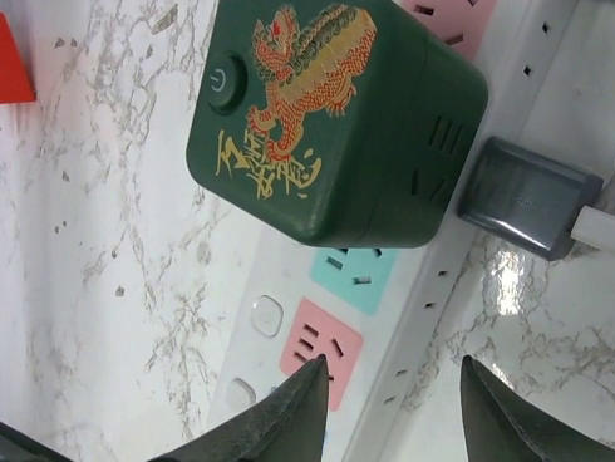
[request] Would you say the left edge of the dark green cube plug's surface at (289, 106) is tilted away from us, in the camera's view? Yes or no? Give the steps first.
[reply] Normal (right, down, forward): (-0.66, -0.02, -0.75)
Result: Yes.
